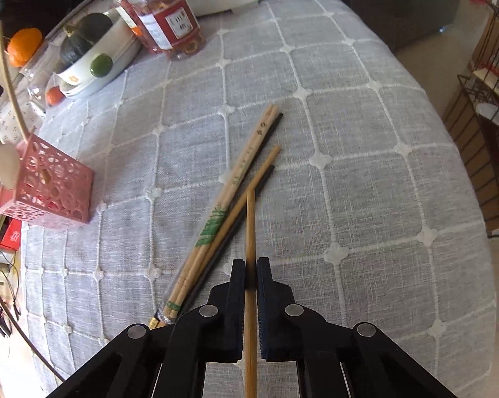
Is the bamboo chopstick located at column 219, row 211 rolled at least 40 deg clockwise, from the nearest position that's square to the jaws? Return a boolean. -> false
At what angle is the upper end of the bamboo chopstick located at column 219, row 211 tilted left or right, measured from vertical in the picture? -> 26 deg right
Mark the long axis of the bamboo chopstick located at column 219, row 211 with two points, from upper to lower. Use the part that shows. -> column 274, row 104 and column 168, row 319
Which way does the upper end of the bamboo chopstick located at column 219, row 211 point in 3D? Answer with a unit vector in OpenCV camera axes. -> (0.43, -0.88, 0.19)
